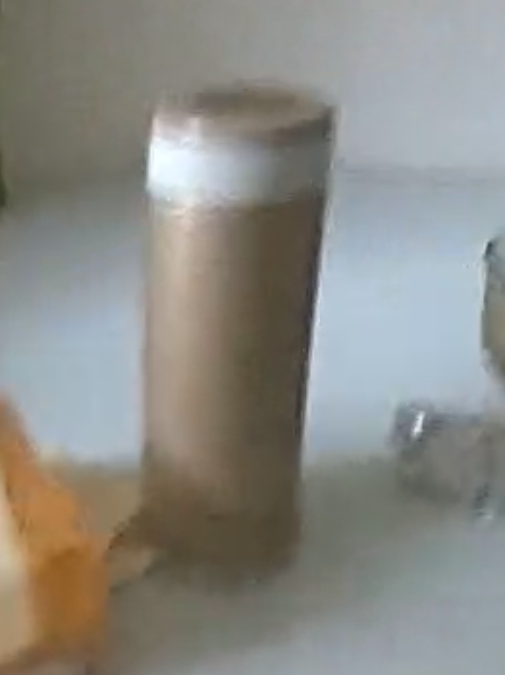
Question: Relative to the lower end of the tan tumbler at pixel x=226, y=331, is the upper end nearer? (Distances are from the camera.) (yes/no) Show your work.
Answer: Ends: upper x=240, y=89; lower x=224, y=575
Axis, lower to upper (right, down, forward): x=0.01, y=-0.90, z=-0.44
Result: yes

